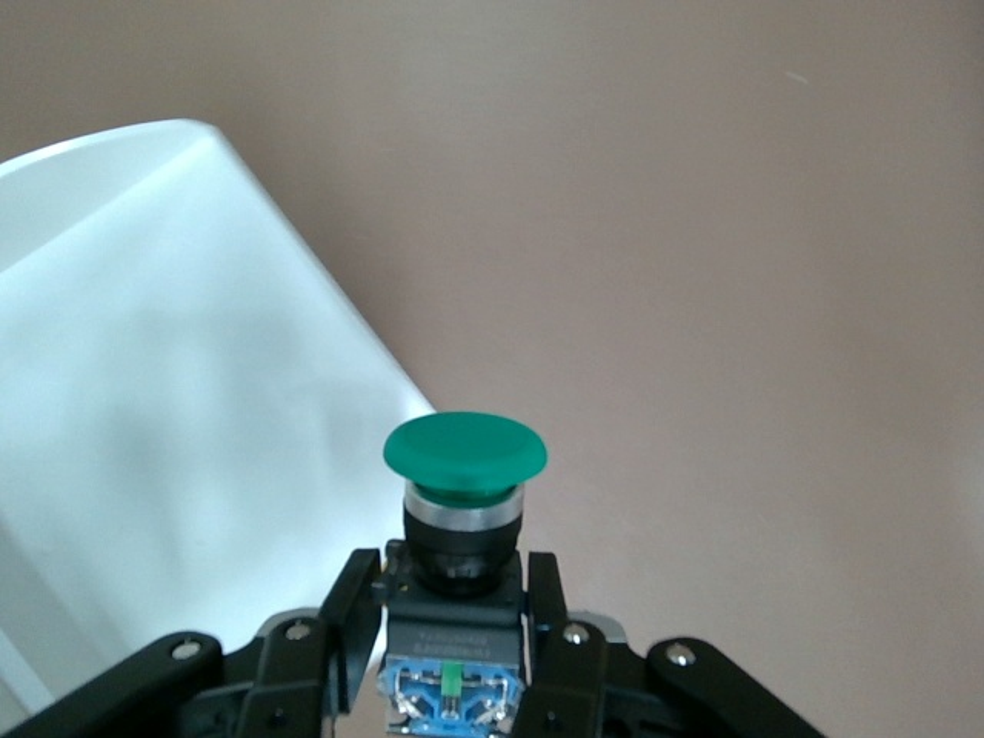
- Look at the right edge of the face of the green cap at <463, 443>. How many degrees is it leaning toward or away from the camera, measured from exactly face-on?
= 2° away from the camera.
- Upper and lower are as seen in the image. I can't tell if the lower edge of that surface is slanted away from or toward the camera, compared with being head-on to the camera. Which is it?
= Toward the camera.
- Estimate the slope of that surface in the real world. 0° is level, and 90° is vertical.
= 64°.
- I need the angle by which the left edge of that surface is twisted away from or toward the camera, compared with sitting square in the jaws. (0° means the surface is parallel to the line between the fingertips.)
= 3° toward the camera.
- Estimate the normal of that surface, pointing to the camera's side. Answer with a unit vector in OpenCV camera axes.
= x=0.04, y=-0.93, z=-0.35
